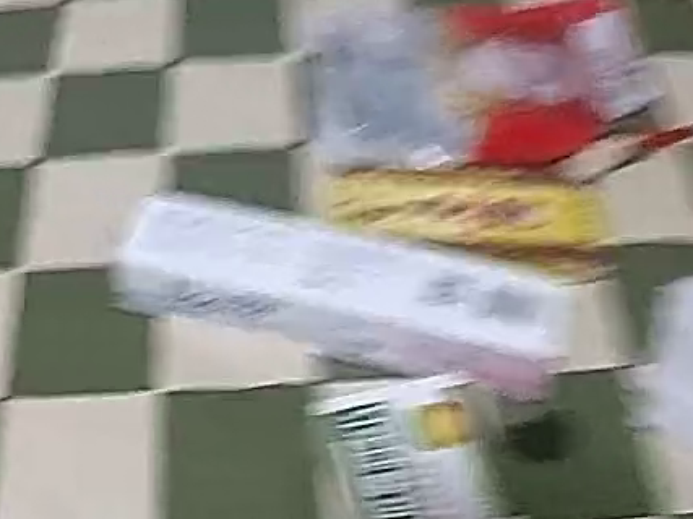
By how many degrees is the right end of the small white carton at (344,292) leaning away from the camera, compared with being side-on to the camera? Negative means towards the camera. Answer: -8
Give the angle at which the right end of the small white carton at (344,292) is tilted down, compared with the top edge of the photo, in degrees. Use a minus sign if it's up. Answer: 14
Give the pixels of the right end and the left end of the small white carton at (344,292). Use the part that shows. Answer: (568,348) and (119,239)
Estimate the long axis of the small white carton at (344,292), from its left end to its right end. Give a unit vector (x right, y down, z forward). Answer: x=0.96, y=0.23, z=-0.14
